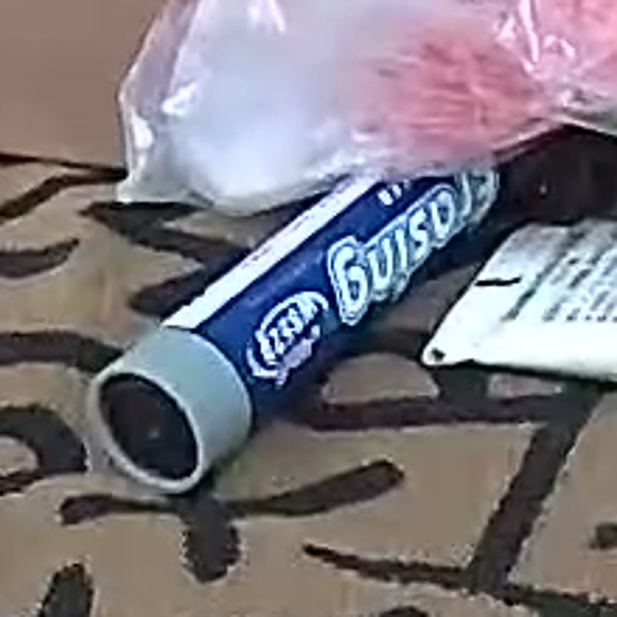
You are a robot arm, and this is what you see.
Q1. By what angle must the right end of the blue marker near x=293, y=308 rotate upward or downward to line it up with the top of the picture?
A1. Turn it down by 39 degrees

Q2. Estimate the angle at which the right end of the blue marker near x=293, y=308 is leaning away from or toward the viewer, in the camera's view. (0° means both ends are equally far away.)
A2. Away by 40 degrees

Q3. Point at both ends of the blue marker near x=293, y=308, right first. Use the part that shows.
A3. x=483, y=158 and x=105, y=461

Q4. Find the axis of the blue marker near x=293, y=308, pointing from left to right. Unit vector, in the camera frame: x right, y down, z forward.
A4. x=0.60, y=-0.48, z=0.64

